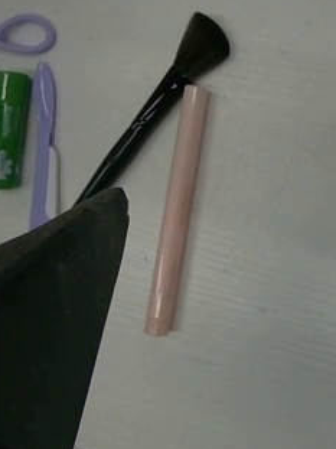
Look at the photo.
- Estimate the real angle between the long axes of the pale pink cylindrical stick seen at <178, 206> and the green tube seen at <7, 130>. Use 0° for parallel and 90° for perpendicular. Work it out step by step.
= Ends: upper <198, 86>; lower <156, 335>
Axis, lower to upper (right, down, forward): x=0.15, y=-0.98, z=-0.12
Other ends: upper <12, 72>; lower <1, 188>
Other axis, lower to upper: x=0.04, y=-0.99, z=-0.10
Result: 6 deg
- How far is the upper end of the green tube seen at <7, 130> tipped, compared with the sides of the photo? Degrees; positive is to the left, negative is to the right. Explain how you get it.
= Ends: upper <12, 72>; lower <1, 188>
Result: -5
